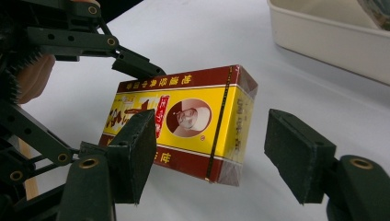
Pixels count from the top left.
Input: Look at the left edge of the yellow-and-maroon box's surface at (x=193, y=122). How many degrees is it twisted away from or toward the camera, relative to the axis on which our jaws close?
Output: 40° away from the camera.
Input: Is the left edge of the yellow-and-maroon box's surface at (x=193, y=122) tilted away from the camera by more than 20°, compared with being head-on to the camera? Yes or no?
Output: Yes.
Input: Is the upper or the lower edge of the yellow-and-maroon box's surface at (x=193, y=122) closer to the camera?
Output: The lower edge.
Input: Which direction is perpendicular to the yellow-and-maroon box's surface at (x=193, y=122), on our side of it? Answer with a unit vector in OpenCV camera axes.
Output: [-0.63, -0.33, -0.70]
